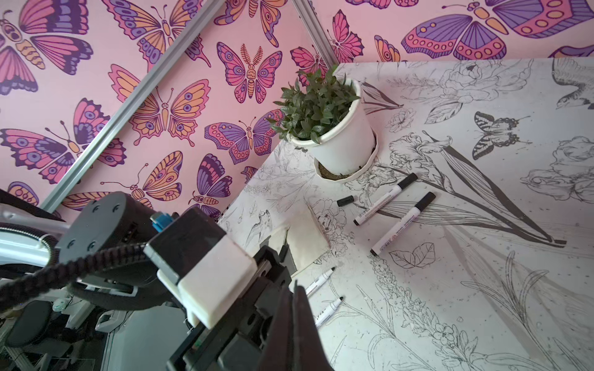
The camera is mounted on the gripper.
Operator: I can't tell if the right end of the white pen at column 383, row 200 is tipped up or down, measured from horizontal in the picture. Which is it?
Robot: up
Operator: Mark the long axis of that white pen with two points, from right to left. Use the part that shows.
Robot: column 415, row 174 and column 355, row 224
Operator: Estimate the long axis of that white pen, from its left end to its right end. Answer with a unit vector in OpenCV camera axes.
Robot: x=0.75, y=-0.64, z=-0.15
